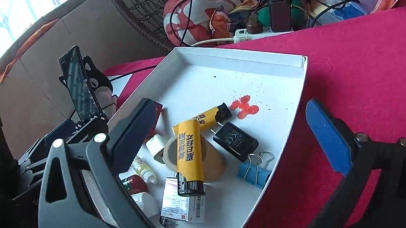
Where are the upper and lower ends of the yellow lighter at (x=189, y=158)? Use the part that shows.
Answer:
(x=190, y=118) and (x=190, y=196)
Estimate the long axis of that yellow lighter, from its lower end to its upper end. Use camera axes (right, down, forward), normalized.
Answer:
x=0.00, y=-0.82, z=0.57
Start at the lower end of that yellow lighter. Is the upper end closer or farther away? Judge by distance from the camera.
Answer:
Farther away.
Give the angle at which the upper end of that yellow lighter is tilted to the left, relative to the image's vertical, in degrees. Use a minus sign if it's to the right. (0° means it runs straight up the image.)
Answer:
0
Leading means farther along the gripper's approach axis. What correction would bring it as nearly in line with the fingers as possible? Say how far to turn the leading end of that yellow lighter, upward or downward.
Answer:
Turn it 19 deg down.
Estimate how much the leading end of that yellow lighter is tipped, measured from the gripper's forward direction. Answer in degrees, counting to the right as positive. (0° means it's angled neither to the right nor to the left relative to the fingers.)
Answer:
-7
